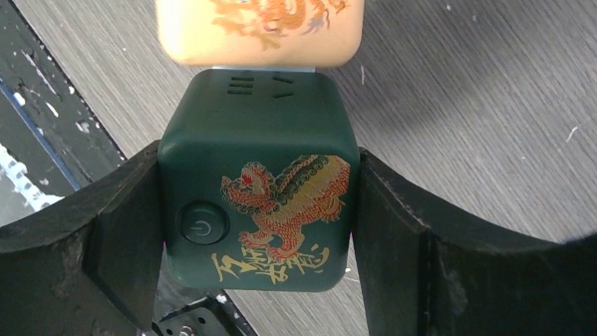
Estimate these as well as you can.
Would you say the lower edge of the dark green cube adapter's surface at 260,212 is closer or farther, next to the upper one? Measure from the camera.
Farther

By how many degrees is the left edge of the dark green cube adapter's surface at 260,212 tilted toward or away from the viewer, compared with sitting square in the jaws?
Away from the viewer by 2°

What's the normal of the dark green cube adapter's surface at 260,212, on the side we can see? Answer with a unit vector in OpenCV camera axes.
[0.03, 0.50, -0.87]

